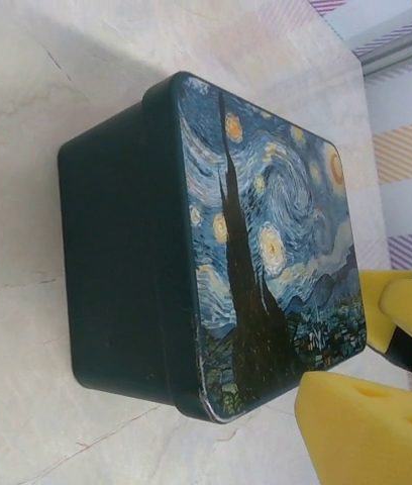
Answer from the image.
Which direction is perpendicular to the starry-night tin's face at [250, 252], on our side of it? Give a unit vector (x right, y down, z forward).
(0.82, -0.14, -0.55)
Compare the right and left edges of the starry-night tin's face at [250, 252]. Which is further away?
right
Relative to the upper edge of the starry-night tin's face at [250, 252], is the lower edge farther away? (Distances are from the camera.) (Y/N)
N
